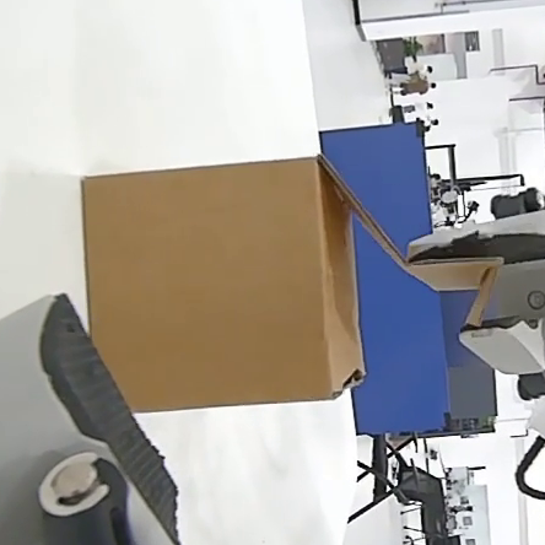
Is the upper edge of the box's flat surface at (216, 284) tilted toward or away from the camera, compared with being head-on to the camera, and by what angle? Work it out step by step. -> Normal (right, down, forward): [-0.28, -0.06, -0.96]
Result: away by 3°
